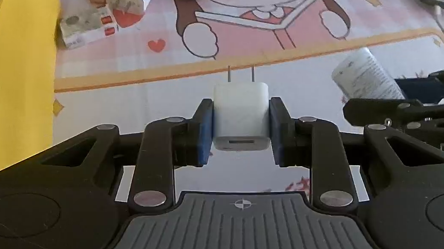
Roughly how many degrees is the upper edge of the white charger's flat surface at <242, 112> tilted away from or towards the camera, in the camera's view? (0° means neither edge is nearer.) away from the camera by 28°
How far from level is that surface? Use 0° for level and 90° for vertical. 13°
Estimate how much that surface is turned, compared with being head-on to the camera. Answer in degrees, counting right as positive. -2
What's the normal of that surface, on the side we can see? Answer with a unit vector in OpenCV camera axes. [-0.08, -0.44, -0.90]
